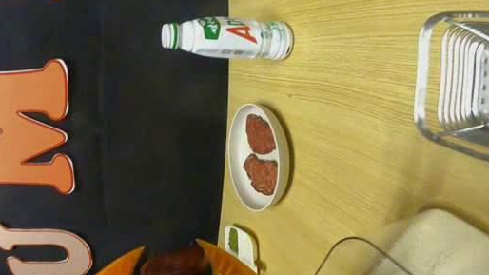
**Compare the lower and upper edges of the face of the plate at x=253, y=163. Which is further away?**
The lower edge

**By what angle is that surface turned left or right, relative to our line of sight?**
Left by 65 degrees

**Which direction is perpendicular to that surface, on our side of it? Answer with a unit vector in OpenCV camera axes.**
[-0.91, 0.08, -0.41]

